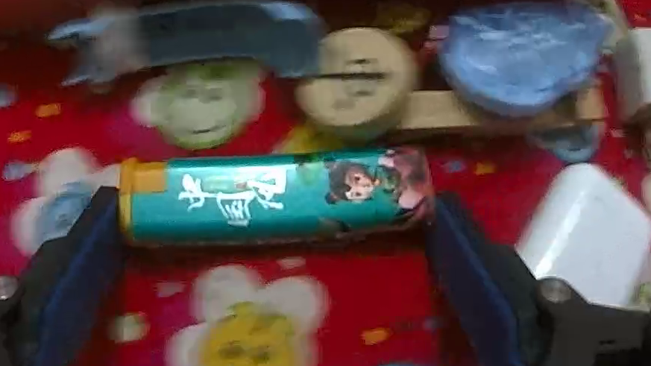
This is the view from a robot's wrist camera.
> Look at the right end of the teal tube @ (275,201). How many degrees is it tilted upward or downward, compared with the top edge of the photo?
5 deg upward.
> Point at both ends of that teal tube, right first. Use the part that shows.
(431,183) and (117,209)
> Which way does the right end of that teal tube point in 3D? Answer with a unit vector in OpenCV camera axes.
x=0.98, y=-0.09, z=0.15
